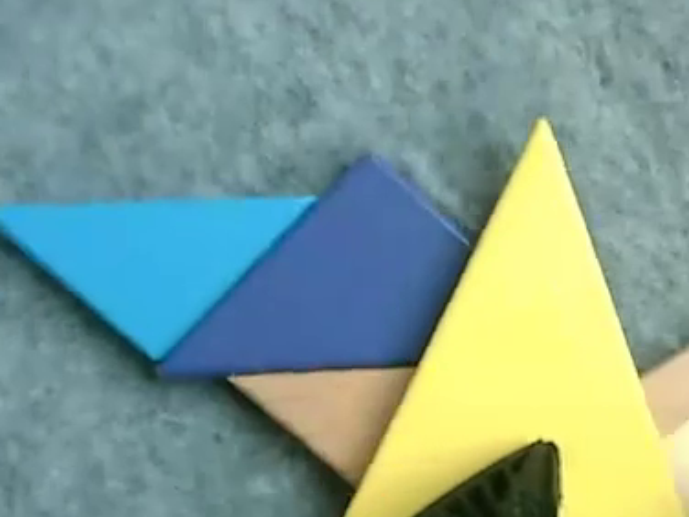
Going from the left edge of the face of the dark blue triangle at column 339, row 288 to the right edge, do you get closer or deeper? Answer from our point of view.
Closer.
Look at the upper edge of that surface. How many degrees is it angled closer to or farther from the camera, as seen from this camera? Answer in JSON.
{"direction": "farther", "degrees": 2}
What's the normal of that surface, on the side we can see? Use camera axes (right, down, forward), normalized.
[-0.18, -0.06, -0.98]
